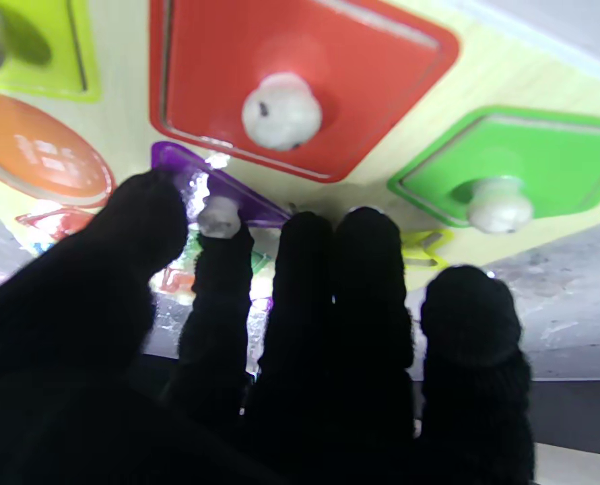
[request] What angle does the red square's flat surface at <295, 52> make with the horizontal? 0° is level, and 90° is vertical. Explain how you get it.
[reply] Normal (right, down, forward): (-0.09, 0.90, -0.43)
Up: (-0.11, 0.91, -0.40)
Result: 2 deg
